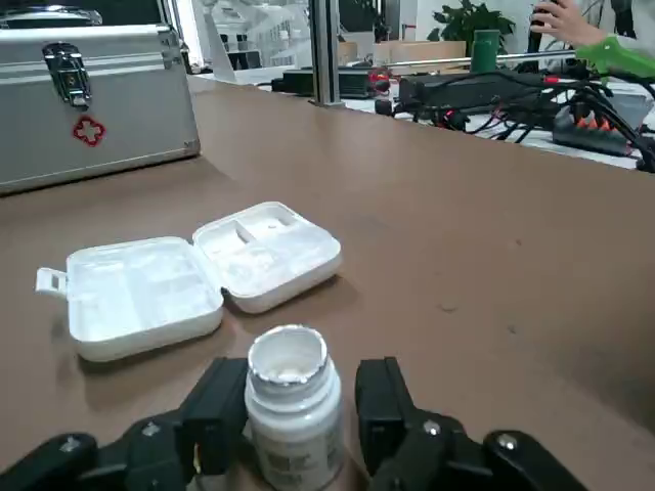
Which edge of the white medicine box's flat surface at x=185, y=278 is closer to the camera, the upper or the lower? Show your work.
Normal (right, down, forward): x=-0.05, y=-0.88, z=-0.47
Result: the lower edge
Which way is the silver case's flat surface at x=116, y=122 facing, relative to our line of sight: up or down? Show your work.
Normal (right, down, forward): x=0.55, y=0.39, z=-0.74
Result: down
